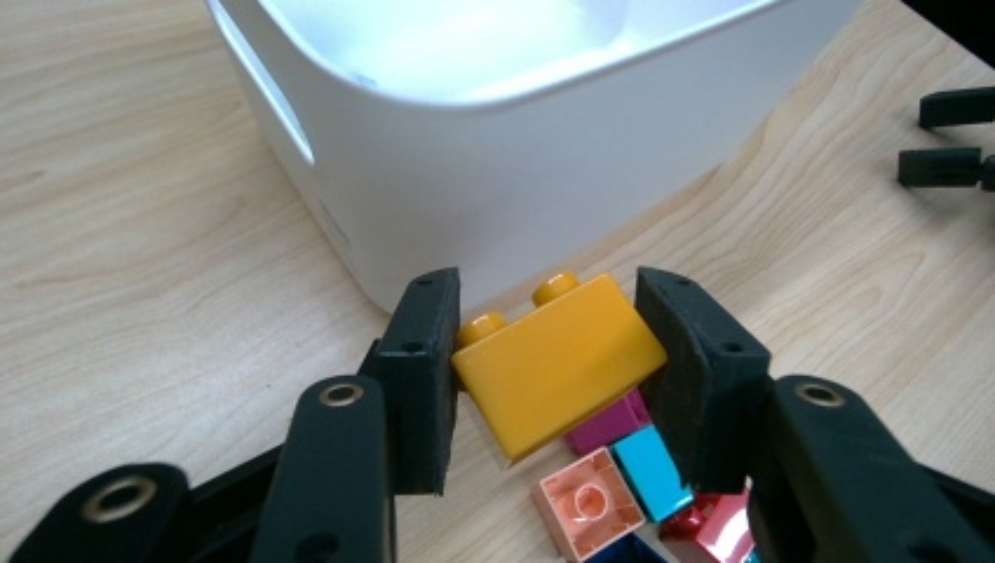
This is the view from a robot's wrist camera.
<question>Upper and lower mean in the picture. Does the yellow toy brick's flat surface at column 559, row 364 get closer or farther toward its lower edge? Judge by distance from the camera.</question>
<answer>closer</answer>
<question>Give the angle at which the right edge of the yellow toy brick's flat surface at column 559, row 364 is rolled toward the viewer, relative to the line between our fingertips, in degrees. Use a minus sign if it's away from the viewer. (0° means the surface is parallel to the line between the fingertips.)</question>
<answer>-3</answer>
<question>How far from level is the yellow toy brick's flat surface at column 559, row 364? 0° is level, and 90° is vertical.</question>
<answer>6°</answer>
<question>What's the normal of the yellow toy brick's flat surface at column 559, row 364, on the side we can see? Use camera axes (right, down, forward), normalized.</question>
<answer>[0.06, -0.40, -0.92]</answer>
